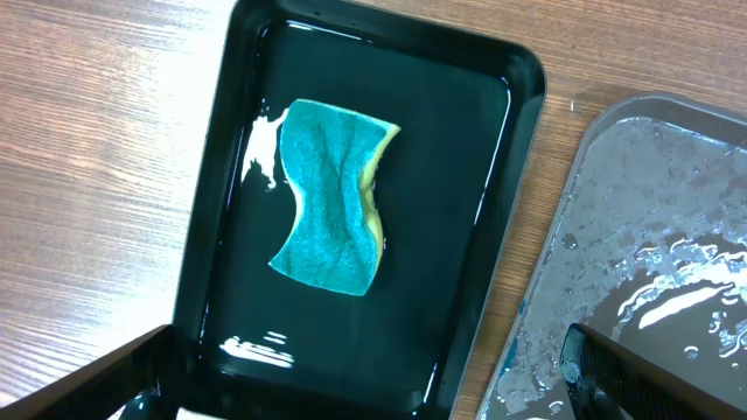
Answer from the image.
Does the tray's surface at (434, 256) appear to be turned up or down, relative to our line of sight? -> Down.
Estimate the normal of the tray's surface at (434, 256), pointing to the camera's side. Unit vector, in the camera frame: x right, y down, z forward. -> [-0.01, 0.12, -0.99]
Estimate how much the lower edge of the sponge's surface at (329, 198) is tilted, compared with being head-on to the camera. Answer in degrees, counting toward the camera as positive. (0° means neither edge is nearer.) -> -6
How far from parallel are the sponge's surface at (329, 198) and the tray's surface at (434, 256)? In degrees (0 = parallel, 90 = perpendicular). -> 1°.
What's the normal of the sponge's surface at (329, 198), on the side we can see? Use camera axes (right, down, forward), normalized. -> [-0.03, 0.13, -0.99]
